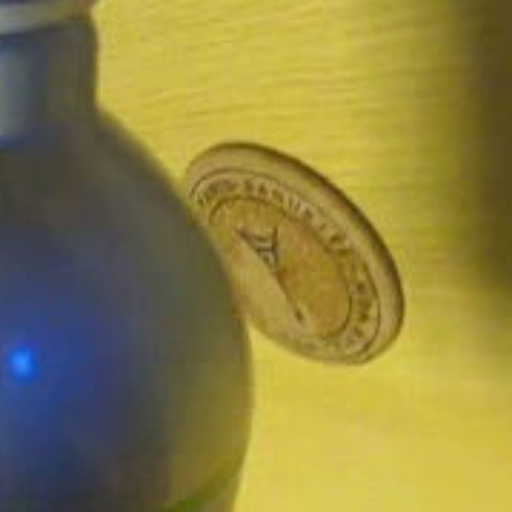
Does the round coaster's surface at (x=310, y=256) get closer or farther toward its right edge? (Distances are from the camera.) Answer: Closer.
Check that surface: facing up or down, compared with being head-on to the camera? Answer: Down.
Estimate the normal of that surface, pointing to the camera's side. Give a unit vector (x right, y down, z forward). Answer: [-0.61, 0.59, -0.53]
